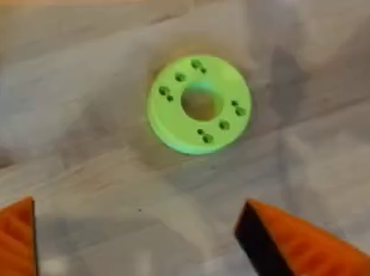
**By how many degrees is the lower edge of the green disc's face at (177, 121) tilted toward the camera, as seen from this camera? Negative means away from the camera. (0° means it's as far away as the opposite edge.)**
28

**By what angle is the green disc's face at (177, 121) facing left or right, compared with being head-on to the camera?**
21 degrees right

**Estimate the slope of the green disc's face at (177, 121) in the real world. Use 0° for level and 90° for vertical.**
3 degrees

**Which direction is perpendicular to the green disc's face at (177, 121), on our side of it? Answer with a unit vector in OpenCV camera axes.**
x=0.34, y=-0.41, z=-0.85

